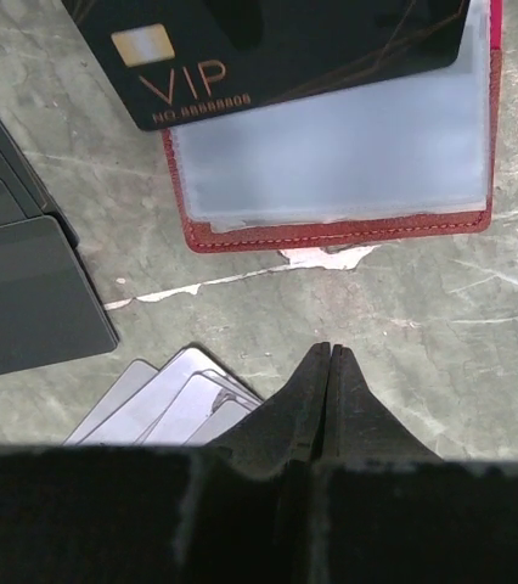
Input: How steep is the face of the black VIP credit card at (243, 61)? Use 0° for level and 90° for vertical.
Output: 41 deg
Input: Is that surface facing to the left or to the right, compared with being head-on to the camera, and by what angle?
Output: 11 deg right
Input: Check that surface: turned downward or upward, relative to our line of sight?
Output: Down
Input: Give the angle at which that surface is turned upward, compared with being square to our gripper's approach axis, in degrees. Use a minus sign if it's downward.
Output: -14
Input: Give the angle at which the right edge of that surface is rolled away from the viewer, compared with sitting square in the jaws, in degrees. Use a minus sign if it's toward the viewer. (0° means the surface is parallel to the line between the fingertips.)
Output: 16
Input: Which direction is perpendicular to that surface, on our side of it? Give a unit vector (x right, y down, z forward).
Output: (0.19, 0.87, -0.46)
